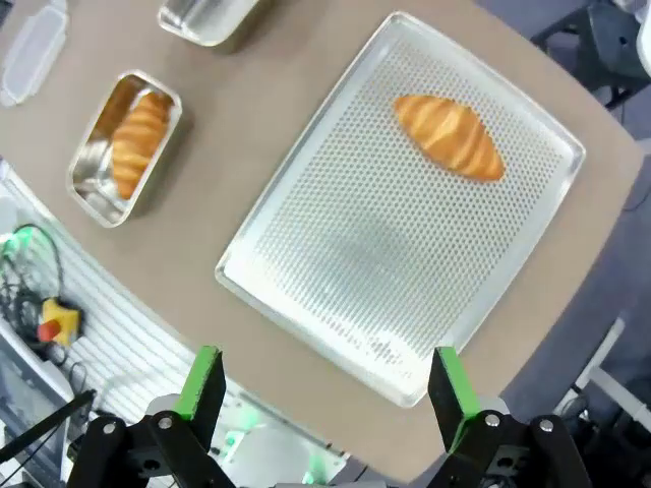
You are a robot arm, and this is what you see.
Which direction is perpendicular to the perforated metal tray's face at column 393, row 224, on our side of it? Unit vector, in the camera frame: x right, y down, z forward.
[-0.11, 0.08, -0.99]
